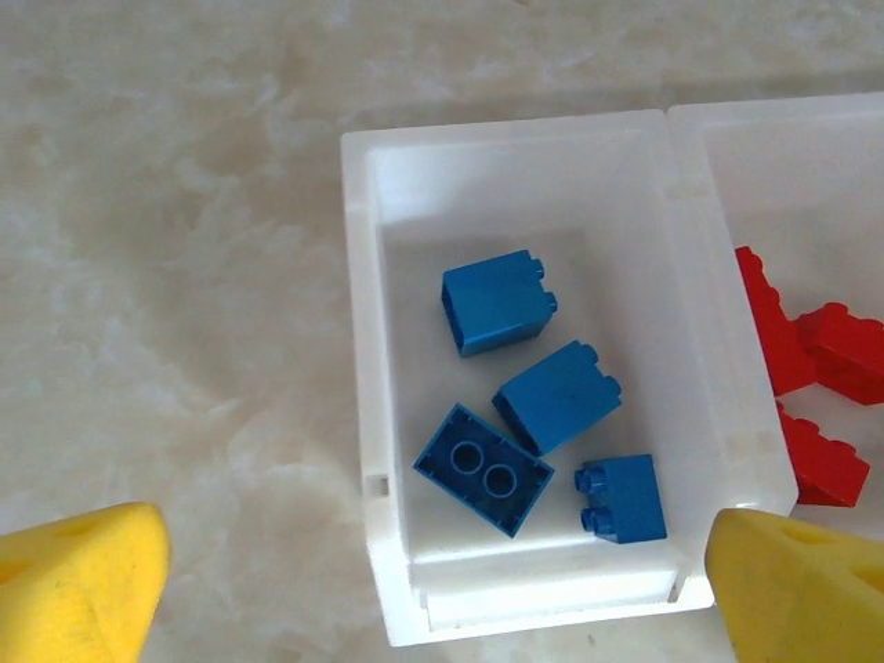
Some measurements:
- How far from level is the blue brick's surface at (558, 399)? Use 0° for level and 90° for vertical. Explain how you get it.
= Normal (right, down, forward): (0.05, -0.27, -0.96)
Up: (0.03, -0.28, -0.96)
Result: 1°
